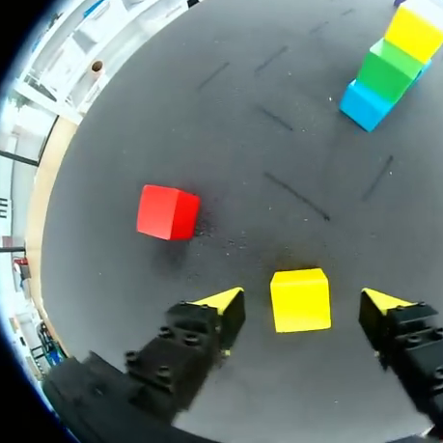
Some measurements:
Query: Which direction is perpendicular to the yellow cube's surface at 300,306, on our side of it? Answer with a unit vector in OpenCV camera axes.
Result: [-0.35, -0.02, -0.94]
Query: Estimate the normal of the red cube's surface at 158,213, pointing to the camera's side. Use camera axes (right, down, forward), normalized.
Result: [-0.29, -0.02, -0.96]
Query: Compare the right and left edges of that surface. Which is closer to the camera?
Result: right
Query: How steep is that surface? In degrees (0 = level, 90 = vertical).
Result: 3°
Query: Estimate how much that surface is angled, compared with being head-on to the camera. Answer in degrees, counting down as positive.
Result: -4
